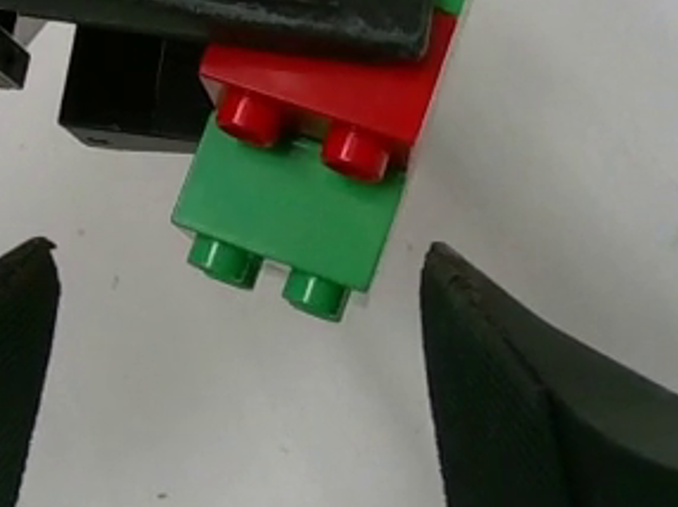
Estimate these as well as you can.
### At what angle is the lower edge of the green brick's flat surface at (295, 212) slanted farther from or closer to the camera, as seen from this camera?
3° closer

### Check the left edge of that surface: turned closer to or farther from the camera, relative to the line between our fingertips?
Farther

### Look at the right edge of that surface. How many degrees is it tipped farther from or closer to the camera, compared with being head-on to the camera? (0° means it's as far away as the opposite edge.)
8° closer

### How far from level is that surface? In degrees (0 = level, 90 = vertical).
31°

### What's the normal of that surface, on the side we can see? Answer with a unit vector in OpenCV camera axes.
x=-0.08, y=-0.01, z=-1.00

